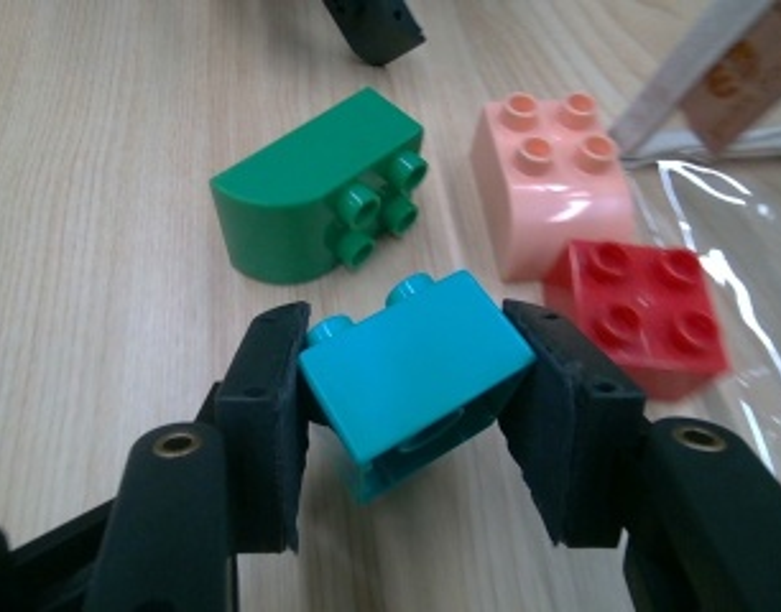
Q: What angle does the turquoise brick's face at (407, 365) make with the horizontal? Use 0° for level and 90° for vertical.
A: 2°
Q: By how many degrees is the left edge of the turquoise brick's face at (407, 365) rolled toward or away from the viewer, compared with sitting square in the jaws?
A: 0°
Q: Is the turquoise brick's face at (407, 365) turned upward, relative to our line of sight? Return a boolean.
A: true
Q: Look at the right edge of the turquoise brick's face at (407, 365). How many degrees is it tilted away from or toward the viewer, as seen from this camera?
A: 5° away from the viewer
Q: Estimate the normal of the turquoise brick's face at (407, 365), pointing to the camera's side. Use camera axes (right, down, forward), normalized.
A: [0.05, -0.49, -0.87]
